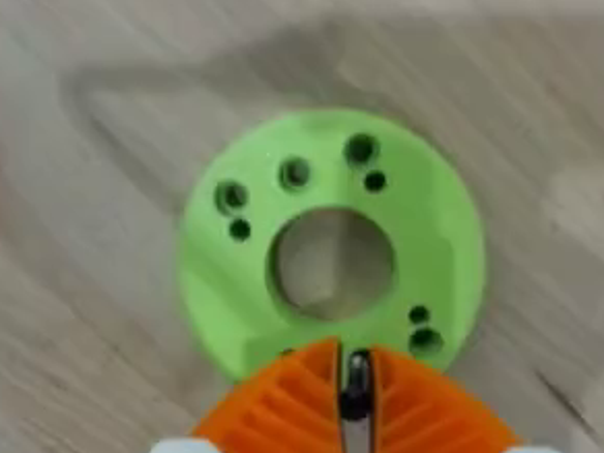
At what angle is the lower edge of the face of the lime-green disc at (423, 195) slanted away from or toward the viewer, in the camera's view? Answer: Away by 6 deg
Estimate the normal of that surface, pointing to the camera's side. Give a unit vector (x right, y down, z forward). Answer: [-0.05, 0.13, -0.99]
